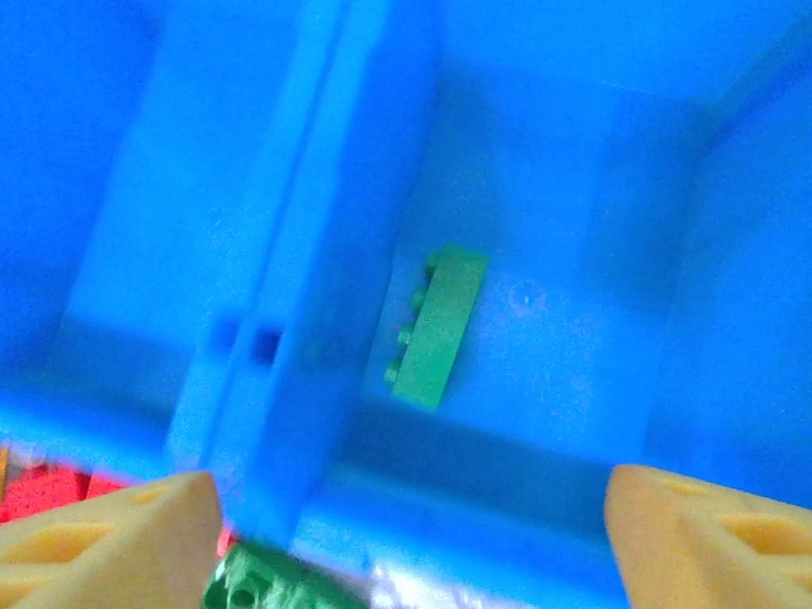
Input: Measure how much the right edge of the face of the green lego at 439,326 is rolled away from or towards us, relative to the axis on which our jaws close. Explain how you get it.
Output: Normal (right, down, forward): (-0.02, -0.11, -0.99)
Line between the fingertips: (1.00, -0.02, -0.01)
Result: 1° towards us
